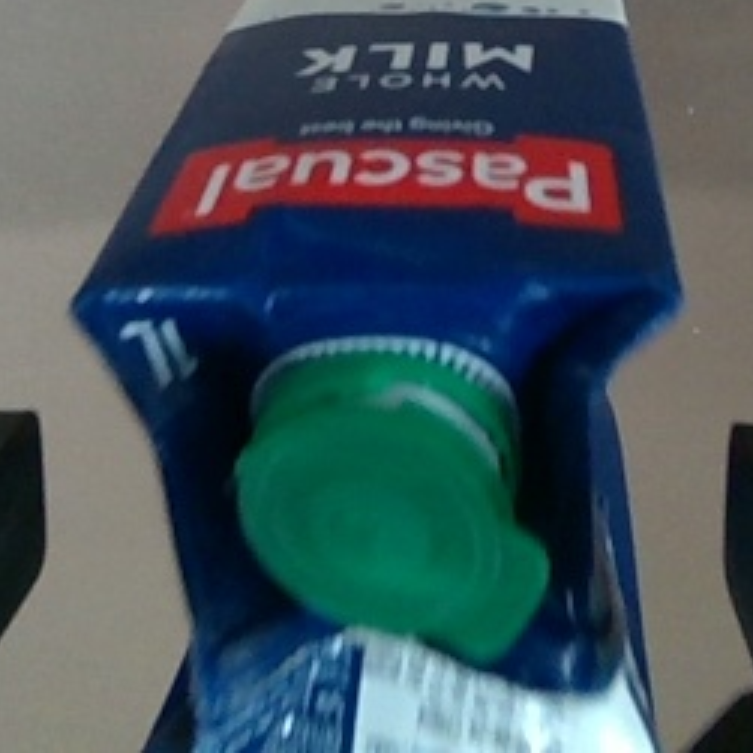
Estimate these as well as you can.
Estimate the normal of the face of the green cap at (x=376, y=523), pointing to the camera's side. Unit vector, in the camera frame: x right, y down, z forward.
[-0.16, 0.54, -0.82]
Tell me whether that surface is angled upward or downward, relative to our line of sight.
Down
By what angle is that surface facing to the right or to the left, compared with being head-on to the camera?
12° left
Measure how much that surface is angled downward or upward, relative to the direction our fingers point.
12° down
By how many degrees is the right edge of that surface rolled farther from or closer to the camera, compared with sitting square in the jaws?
6° closer
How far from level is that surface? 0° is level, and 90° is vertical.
6°
